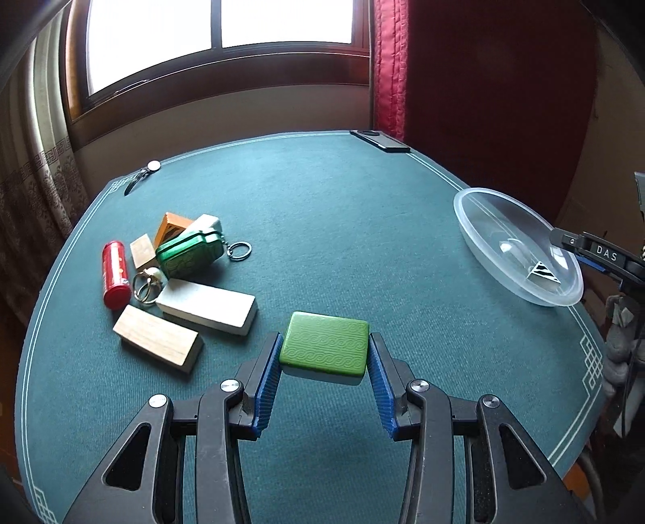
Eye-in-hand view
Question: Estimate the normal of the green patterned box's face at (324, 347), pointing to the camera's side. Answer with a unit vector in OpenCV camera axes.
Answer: (0.04, -0.70, -0.71)

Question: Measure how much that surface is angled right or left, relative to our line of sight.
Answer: right by 3°

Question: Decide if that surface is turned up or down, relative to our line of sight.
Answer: up

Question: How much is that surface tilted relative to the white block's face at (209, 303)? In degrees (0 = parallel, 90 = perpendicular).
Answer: 1°

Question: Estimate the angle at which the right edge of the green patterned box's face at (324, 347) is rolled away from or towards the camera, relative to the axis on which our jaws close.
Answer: away from the camera by 2°

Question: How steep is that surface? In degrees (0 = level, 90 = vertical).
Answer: 1°

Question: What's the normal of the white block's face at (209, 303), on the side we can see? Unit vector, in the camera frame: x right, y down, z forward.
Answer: (0.02, -0.69, -0.72)

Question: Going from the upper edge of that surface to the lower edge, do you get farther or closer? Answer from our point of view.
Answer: closer

